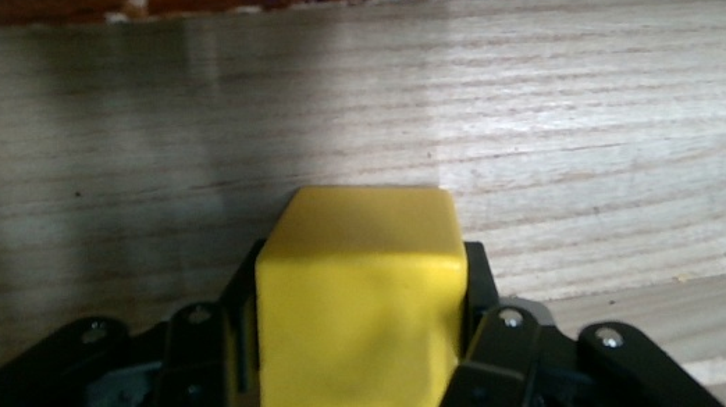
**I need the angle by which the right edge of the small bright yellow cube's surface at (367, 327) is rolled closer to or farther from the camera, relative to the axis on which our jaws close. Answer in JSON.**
{"direction": "farther", "degrees": 3}

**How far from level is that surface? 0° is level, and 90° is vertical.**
5 degrees

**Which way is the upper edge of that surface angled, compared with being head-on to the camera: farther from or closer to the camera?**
closer

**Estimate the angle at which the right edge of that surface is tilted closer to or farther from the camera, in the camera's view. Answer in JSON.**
{"direction": "closer", "degrees": 1}

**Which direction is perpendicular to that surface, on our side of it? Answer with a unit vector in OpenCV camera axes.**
x=-0.02, y=0.33, z=-0.94

